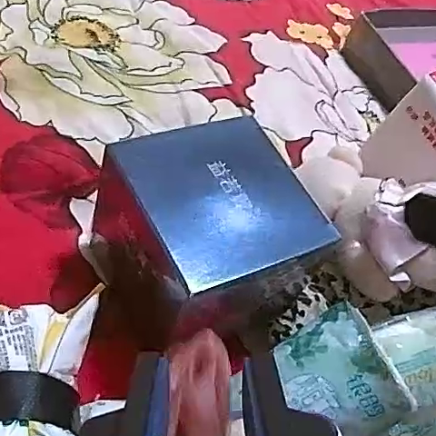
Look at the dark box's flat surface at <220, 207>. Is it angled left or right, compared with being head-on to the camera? right
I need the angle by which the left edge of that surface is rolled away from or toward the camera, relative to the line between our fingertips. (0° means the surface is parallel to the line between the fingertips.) toward by 15°
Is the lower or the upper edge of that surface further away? upper
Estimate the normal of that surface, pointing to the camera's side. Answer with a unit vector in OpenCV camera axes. [0.28, -0.57, -0.77]
